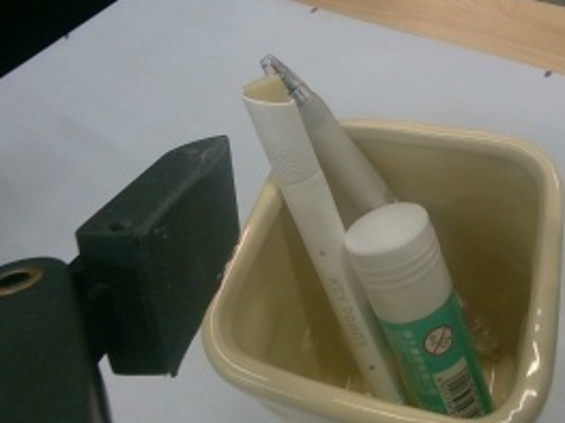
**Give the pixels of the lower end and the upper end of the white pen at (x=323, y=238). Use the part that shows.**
(x=390, y=408) and (x=261, y=78)

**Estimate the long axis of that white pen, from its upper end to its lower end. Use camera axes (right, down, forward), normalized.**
(0.36, 0.86, 0.37)

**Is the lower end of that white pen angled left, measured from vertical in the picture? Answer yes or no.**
No.

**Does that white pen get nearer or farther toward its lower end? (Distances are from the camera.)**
Farther.

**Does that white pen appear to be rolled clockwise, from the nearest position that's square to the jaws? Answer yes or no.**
No.

